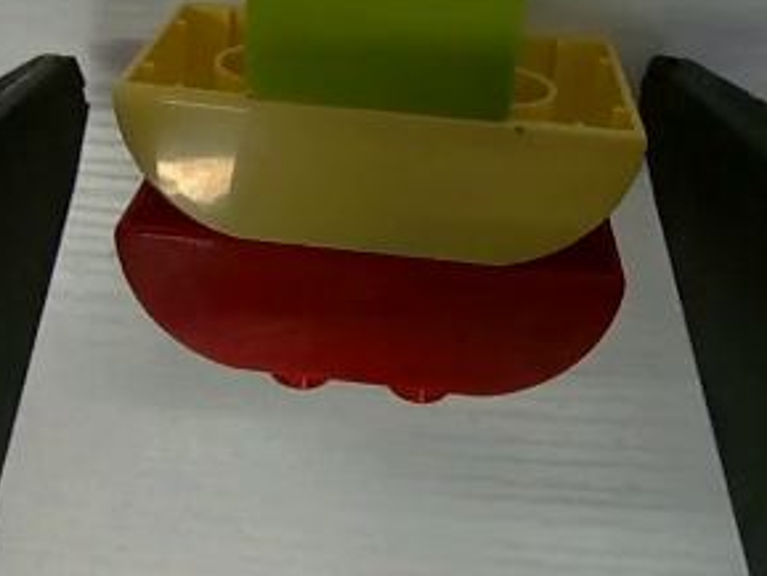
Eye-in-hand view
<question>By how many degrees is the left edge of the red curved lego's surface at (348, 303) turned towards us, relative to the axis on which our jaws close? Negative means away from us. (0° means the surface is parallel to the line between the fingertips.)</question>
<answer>-5</answer>
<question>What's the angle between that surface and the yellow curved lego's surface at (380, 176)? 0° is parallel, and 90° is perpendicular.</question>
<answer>6°.</answer>
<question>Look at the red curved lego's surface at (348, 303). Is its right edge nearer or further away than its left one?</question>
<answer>Nearer.</answer>
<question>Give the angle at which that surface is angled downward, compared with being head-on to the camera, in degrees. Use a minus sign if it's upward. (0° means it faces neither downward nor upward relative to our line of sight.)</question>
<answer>38</answer>
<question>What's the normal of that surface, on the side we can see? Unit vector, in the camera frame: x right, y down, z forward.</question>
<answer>[-0.09, 0.60, -0.80]</answer>
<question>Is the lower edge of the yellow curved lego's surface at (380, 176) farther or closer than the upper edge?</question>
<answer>Farther.</answer>
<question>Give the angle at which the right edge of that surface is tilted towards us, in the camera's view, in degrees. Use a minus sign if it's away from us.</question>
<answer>7</answer>
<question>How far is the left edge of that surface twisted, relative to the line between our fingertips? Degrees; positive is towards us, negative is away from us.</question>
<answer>-7</answer>
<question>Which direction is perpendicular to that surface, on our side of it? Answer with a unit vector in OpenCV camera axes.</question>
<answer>[-0.11, 0.51, -0.85]</answer>
